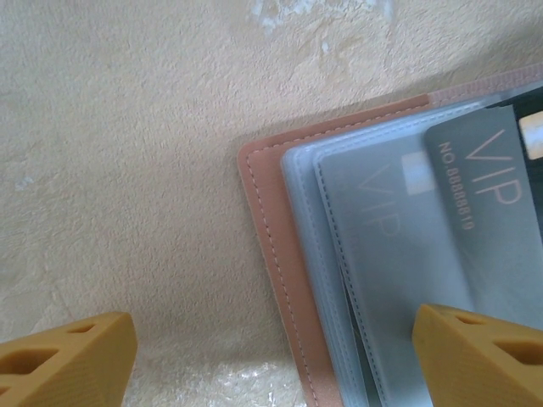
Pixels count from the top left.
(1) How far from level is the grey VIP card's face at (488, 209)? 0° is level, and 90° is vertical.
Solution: 3 degrees.
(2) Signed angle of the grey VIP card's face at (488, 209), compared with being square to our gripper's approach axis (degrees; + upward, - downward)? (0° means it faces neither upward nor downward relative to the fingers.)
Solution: 22
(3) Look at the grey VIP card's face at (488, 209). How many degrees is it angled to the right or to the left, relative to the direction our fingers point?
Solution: 0 degrees.
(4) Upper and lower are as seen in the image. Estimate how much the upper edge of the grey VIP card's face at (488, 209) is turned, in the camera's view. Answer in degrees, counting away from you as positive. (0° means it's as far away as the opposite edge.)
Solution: -7
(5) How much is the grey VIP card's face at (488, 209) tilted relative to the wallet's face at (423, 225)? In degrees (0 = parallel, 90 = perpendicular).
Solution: 2 degrees.
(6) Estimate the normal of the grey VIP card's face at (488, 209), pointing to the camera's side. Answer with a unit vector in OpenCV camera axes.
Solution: [0.00, 0.08, -1.00]
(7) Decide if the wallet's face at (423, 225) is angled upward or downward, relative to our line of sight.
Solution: Downward.
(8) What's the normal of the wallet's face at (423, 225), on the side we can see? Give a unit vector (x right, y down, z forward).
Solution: [0.03, 0.07, -1.00]
